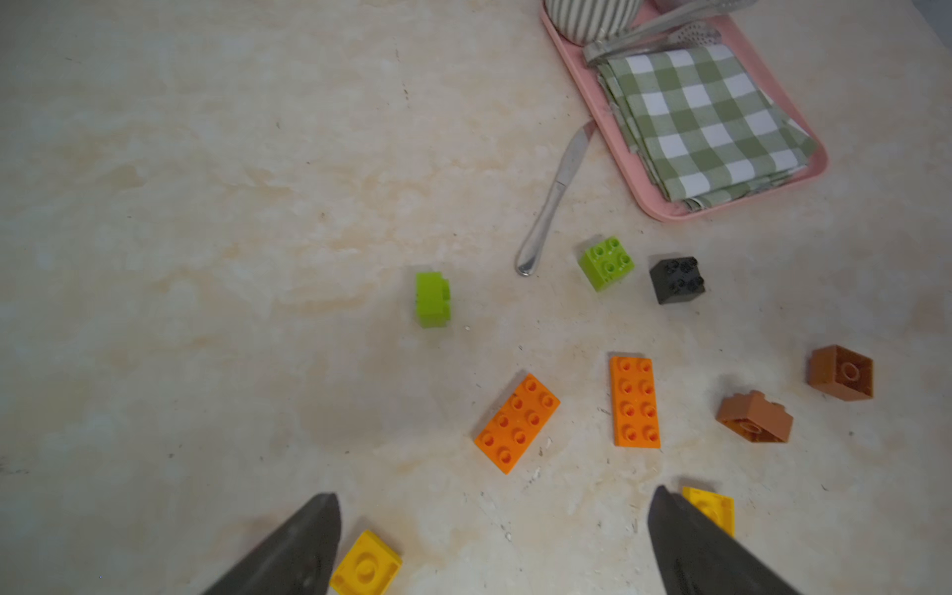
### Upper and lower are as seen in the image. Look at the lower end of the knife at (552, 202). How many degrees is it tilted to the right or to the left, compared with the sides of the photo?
24° to the left

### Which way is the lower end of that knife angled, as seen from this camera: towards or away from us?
towards us

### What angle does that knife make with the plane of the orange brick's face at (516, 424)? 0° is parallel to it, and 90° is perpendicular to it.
0°

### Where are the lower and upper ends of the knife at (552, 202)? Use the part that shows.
(520, 274) and (589, 119)

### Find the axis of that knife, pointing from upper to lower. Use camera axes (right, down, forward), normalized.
(-0.43, 0.83, -0.35)

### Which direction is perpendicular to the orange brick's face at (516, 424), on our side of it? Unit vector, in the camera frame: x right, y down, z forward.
(0.03, -0.37, -0.93)

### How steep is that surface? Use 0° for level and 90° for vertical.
1°

